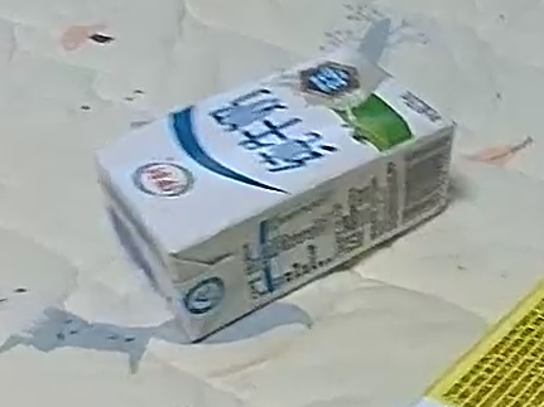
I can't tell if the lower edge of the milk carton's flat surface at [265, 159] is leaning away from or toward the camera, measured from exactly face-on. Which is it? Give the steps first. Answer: Normal (right, down, forward): x=-0.08, y=-0.74, z=-0.67
Result: toward the camera
